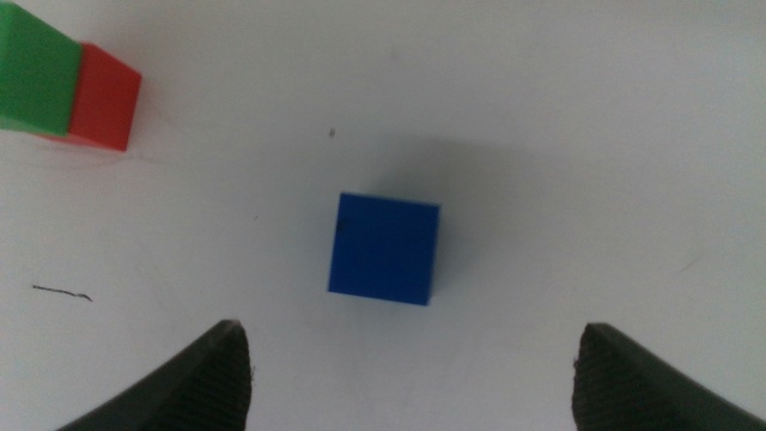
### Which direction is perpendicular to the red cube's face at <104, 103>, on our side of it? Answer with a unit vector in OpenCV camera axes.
(0.97, 0.21, -0.11)

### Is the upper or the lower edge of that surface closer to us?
the upper edge

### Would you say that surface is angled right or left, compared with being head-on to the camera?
right

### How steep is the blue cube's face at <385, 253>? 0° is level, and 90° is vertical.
2°

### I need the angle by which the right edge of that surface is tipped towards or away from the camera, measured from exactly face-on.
6° towards the camera

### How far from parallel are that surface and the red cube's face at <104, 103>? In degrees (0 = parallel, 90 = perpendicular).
89°

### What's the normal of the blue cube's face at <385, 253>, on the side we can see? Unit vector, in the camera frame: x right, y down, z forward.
(-0.11, -0.07, -0.99)

